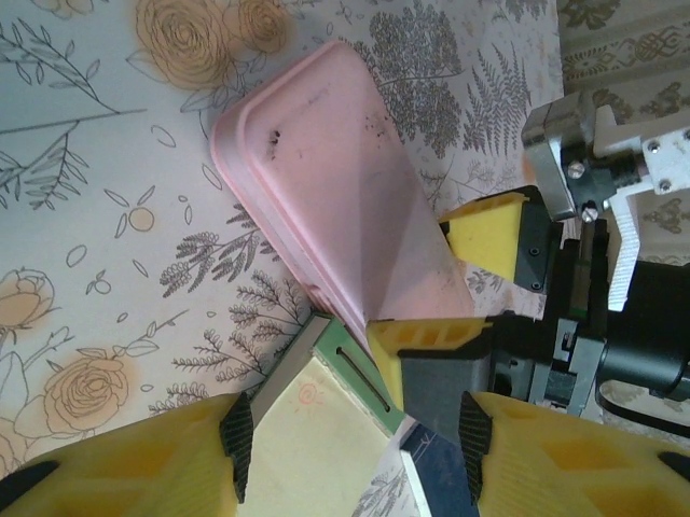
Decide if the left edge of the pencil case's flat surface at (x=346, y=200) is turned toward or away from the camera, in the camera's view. toward the camera
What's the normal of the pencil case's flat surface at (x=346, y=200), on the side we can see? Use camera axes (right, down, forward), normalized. (0.68, 0.03, -0.73)
